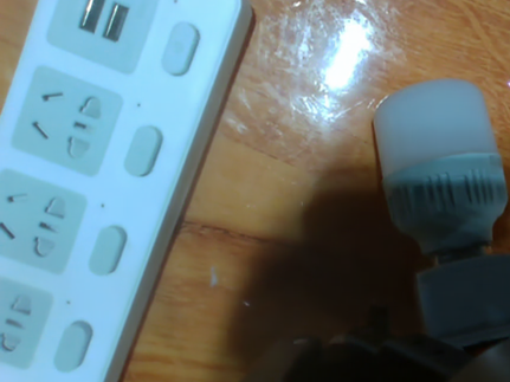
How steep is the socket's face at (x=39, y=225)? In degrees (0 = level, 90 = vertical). 1°
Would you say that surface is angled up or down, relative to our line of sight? down
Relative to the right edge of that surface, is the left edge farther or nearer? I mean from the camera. farther
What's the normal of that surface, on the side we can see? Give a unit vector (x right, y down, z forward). (-0.14, 0.13, -0.98)
